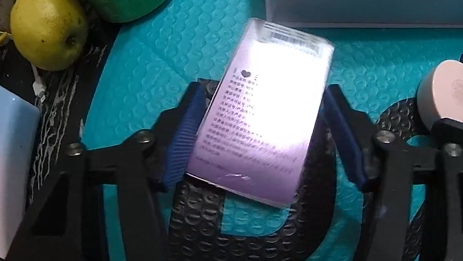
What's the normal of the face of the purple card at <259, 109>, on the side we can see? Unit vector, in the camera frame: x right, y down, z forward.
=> x=-0.04, y=-0.13, z=-0.99
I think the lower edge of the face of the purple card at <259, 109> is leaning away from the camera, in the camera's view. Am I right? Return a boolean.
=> false
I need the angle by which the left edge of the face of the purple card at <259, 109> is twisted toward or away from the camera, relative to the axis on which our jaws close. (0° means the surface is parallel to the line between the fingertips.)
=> 3° toward the camera
